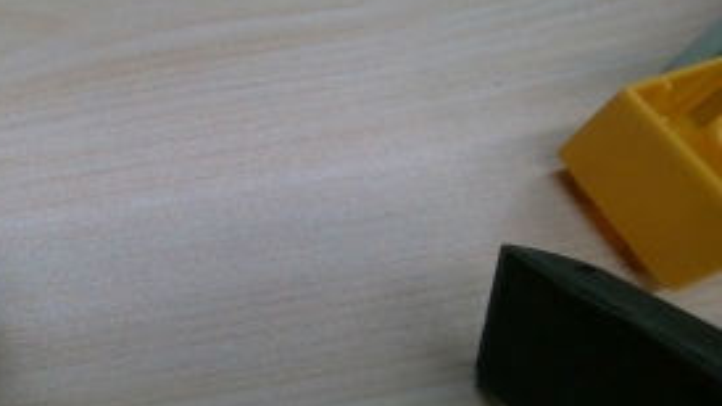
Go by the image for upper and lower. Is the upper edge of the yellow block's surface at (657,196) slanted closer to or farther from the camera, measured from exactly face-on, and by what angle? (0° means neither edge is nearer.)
15 degrees closer to the camera
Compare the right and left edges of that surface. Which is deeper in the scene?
the left edge
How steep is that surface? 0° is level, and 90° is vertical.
85 degrees
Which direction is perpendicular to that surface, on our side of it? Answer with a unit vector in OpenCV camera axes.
[-0.83, 0.23, -0.51]
